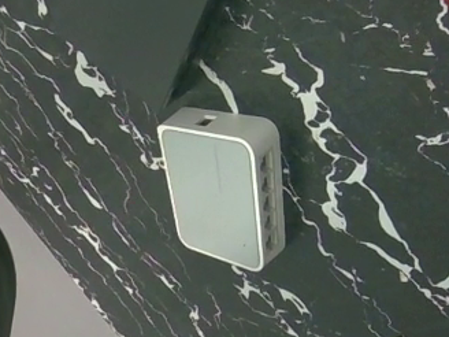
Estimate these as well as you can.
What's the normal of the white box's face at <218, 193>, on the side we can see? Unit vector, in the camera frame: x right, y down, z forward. x=-0.57, y=0.51, z=-0.64
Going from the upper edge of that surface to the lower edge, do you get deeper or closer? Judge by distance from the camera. Deeper
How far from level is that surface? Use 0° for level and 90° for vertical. 1 deg
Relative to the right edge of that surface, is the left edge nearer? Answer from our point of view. No
